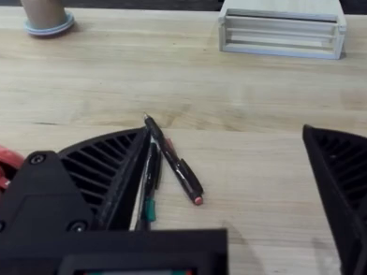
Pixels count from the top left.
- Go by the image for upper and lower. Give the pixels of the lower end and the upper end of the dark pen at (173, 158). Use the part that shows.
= (203, 202) and (144, 115)
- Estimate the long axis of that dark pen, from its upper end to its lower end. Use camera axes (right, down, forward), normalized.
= x=0.46, y=0.60, z=-0.65
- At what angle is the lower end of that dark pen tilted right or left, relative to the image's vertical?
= right by 34 degrees
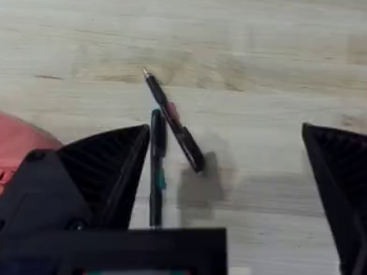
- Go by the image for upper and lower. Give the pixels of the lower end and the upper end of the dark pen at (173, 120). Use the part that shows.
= (203, 170) and (143, 68)
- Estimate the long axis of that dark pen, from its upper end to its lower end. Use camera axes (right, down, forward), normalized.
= x=0.50, y=0.84, z=-0.22
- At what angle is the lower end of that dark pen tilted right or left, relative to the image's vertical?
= right by 30 degrees
